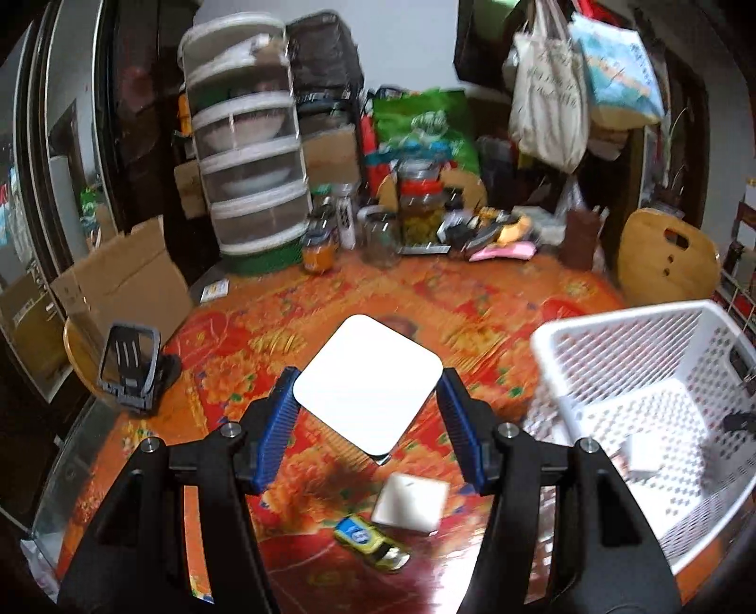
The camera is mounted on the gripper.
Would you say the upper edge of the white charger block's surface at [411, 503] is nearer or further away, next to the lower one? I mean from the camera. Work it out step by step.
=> Normal (right, down, forward): x=-0.11, y=-0.80, z=-0.59
Result: Further away
